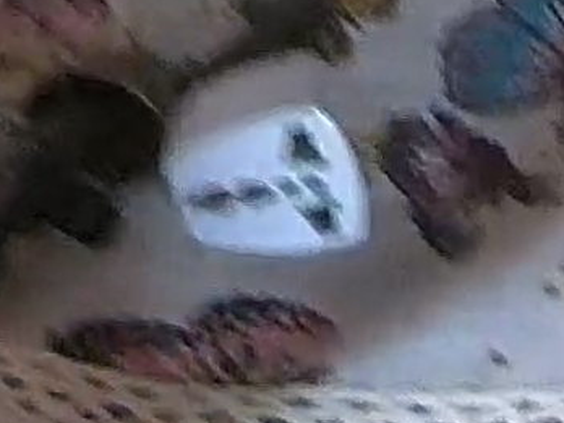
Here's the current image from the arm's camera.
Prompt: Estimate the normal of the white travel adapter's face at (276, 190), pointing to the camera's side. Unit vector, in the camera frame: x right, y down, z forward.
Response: x=-0.02, y=0.53, z=-0.85

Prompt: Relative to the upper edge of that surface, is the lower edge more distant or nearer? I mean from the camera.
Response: more distant

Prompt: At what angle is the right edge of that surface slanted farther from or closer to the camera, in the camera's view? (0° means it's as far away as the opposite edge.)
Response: 1° closer

